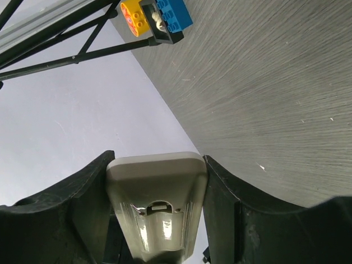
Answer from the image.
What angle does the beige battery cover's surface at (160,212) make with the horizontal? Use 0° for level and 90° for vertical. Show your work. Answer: Normal (right, down, forward): [0.05, 0.61, -0.79]
Up: [-0.81, 0.56, -0.20]
Result: 63°
